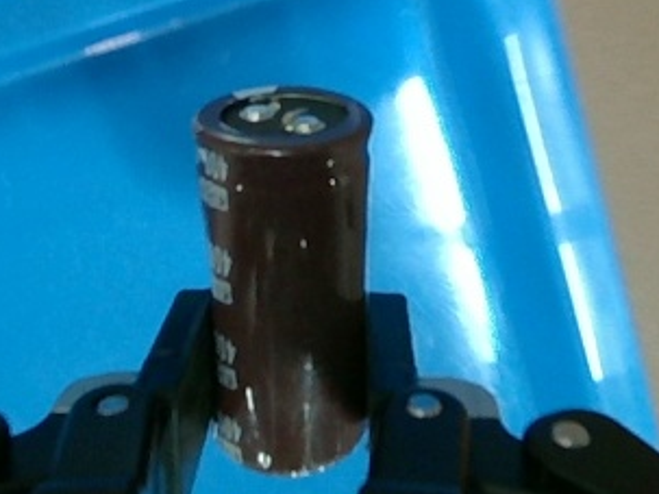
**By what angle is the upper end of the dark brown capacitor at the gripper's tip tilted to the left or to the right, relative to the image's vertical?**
2 degrees to the left

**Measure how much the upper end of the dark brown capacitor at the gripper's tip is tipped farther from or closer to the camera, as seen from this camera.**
29 degrees closer to the camera

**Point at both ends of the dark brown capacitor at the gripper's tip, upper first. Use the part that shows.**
(279, 87) and (290, 475)

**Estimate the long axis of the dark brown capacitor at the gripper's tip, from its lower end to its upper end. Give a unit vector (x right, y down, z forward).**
[-0.02, -0.90, -0.44]

